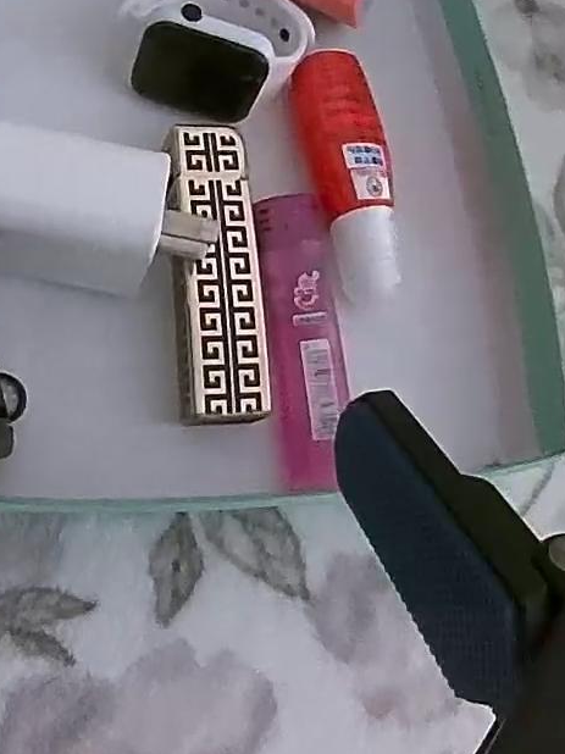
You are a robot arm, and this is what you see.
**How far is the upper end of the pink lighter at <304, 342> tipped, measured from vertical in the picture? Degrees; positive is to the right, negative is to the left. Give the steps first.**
Ends: upper <290, 193>; lower <310, 491>
Result: -4

